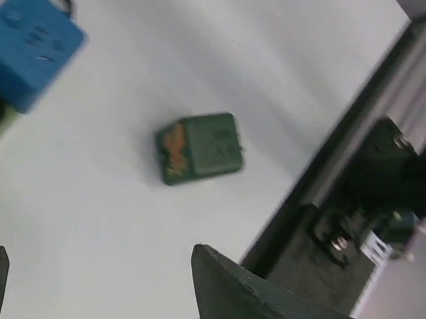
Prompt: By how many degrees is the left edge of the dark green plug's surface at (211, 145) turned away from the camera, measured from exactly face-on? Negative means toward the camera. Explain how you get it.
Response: Normal (right, down, forward): [0.52, -0.23, -0.82]
Result: -33

